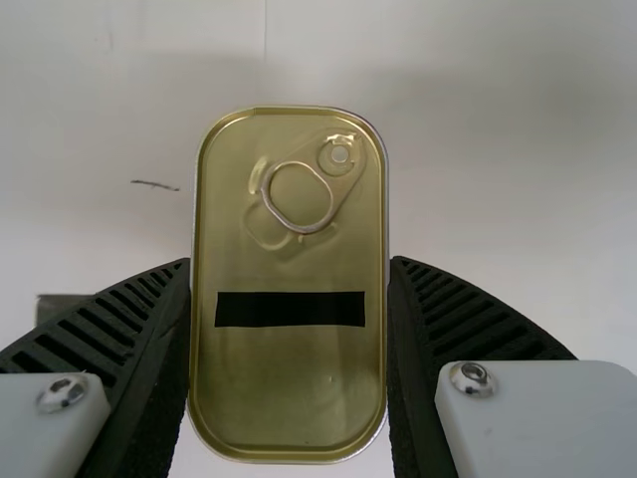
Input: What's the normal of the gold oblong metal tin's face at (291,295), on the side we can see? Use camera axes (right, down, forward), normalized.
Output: [0.00, -0.08, -1.00]
